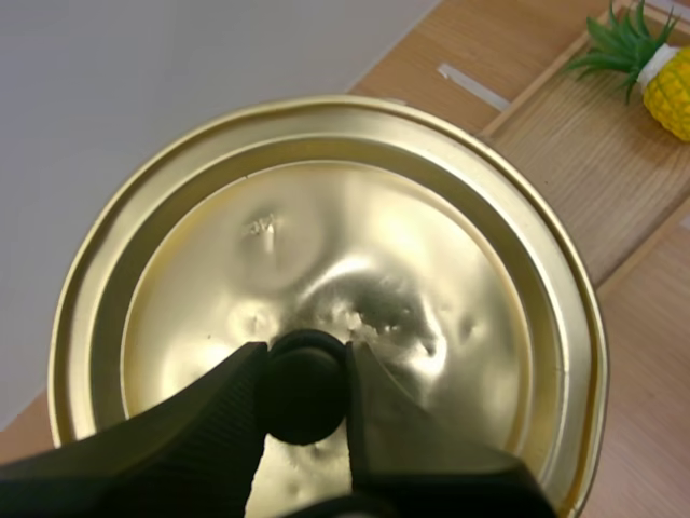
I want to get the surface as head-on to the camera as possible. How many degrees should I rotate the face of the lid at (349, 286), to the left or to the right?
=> turn it right by 4°
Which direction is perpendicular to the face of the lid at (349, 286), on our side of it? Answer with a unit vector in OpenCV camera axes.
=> [-0.09, -0.03, -1.00]
